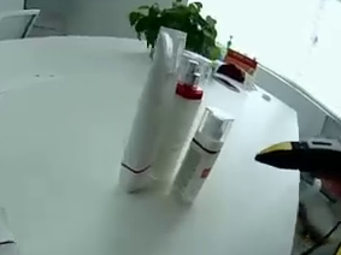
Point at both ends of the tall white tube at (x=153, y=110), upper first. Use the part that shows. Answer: (x=174, y=29) and (x=127, y=191)
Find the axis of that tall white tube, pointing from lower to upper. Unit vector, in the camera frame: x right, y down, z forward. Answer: (0.32, -0.86, -0.39)
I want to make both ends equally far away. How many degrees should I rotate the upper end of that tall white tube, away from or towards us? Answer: turn it 24 degrees away from us
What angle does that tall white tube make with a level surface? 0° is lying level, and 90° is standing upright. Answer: 89 degrees
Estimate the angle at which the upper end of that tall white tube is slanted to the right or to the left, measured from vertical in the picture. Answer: 16 degrees right
